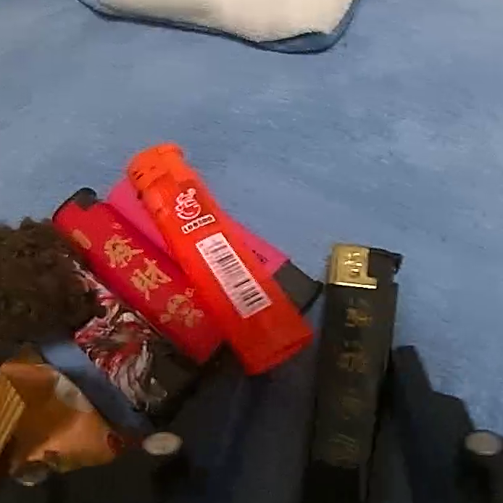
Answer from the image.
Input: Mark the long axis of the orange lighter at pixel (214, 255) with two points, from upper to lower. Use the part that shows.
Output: (144, 149) and (288, 358)
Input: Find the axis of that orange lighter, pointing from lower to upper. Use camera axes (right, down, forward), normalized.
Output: (-0.55, -0.75, 0.37)
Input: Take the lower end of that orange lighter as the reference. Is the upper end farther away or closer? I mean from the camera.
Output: Farther away
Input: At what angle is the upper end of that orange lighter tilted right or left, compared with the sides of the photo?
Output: Left by 34°
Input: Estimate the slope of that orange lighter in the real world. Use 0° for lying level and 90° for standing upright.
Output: 7°
